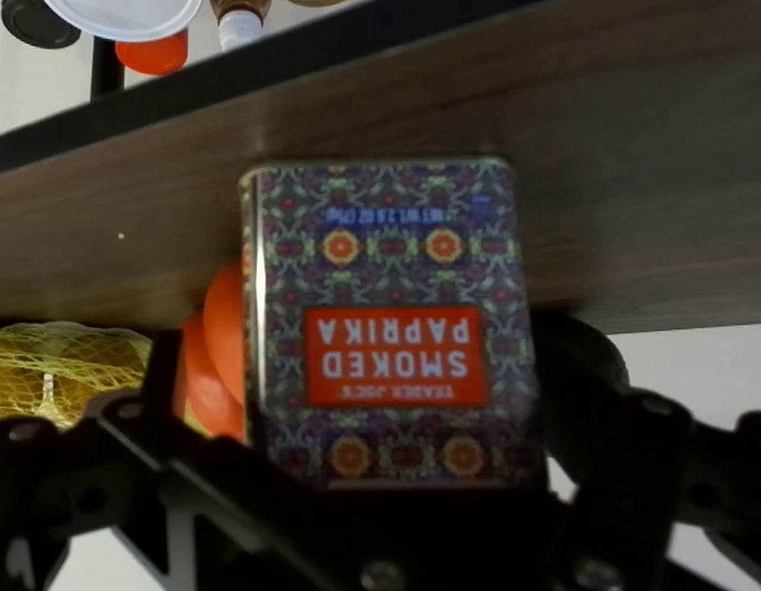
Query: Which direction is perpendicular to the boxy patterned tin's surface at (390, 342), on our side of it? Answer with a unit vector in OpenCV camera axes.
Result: (0.20, -0.25, -0.95)
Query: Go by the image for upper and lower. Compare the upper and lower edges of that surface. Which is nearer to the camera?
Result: lower
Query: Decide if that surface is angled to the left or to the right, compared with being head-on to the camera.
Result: right
